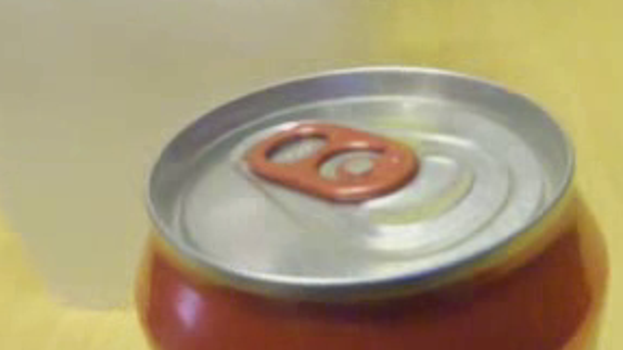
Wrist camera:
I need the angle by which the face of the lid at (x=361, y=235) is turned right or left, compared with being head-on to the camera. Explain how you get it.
Normal (right, down, forward): (-0.17, -0.76, -0.62)
Result: 10° left
